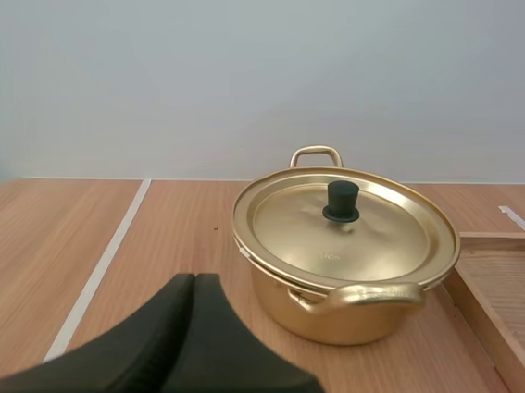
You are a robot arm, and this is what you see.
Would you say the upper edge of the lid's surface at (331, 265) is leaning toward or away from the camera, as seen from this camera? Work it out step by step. Normal (right, down, forward): (0.01, -0.87, -0.50)
Result: Away from the camera
